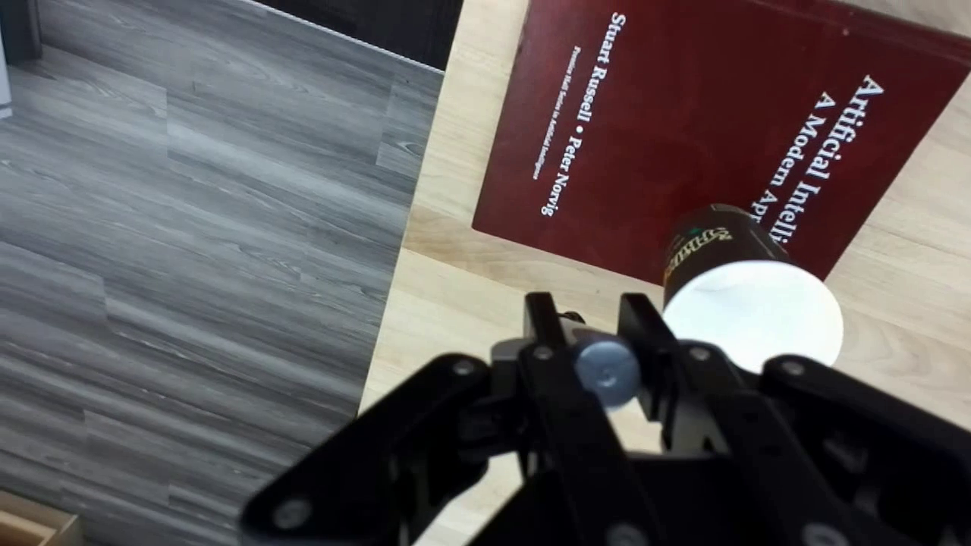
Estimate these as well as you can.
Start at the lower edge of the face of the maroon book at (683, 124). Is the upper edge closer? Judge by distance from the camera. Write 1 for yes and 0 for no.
1
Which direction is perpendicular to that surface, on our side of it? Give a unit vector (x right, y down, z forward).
(-0.18, 0.51, -0.85)
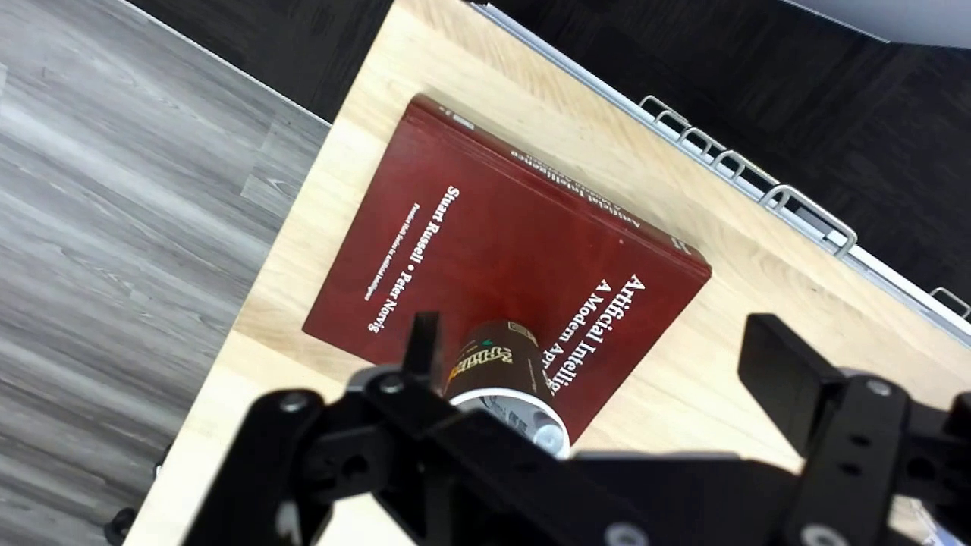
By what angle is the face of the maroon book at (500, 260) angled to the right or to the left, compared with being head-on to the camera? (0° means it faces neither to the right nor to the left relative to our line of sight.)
left by 1 degree
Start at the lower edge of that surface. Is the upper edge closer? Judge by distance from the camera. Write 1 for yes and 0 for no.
1
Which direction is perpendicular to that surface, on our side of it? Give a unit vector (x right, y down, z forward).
(-0.05, 0.43, -0.90)
